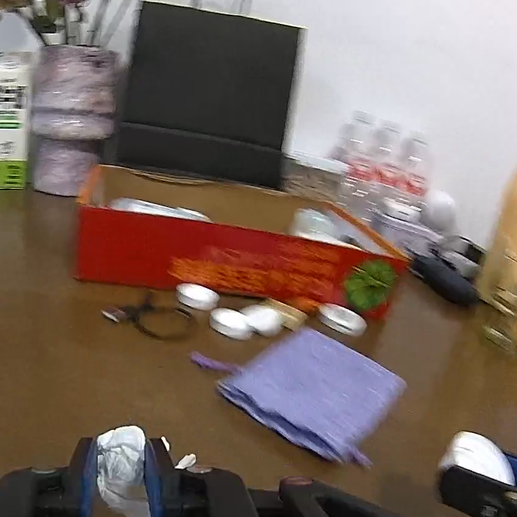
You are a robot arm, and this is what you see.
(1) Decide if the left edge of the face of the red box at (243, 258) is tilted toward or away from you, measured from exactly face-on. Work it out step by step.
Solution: Normal (right, down, forward): x=0.23, y=0.39, z=-0.89
Result: toward
